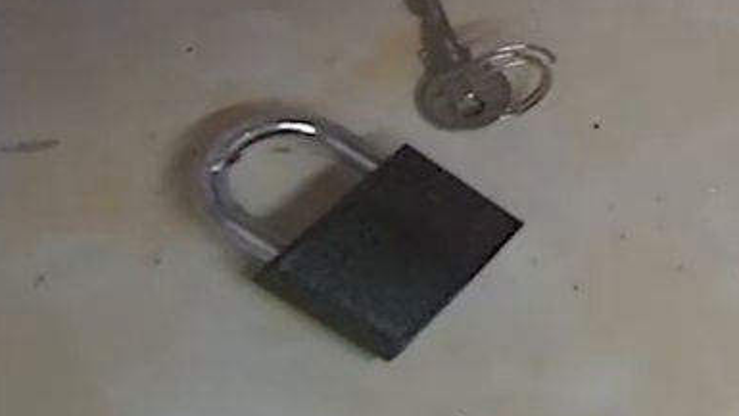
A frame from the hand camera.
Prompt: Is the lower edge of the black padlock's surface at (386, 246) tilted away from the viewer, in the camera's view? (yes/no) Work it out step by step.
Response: Normal (right, down, forward): x=0.28, y=-0.34, z=-0.90
Result: no

